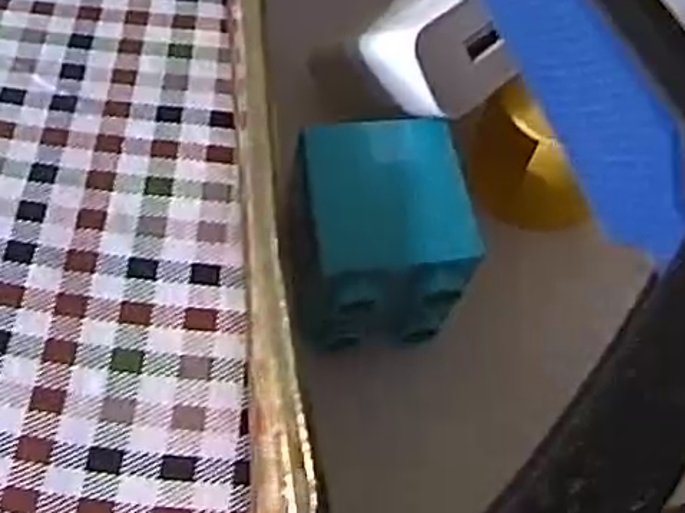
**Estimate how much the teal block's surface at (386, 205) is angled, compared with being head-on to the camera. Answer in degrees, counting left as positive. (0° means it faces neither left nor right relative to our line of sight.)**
-13

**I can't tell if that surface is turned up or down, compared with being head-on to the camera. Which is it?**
up

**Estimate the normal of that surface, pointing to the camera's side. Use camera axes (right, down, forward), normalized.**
x=0.16, y=-0.52, z=-0.84

